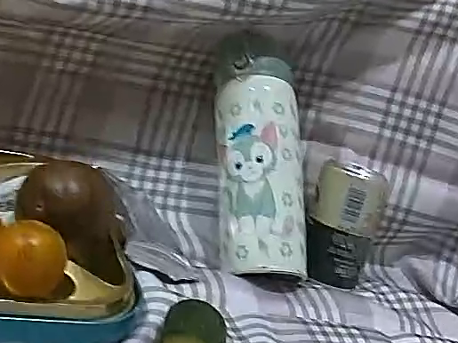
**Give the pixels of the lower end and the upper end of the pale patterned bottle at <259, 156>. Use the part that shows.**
<266, 280> and <247, 33>

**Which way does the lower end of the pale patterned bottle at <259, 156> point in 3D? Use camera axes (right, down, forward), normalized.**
[0.04, 0.94, -0.33]

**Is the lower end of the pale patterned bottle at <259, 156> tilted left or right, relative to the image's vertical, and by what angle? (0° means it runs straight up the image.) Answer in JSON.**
{"direction": "right", "degrees": 4}

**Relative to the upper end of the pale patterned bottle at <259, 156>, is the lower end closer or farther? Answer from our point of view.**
closer

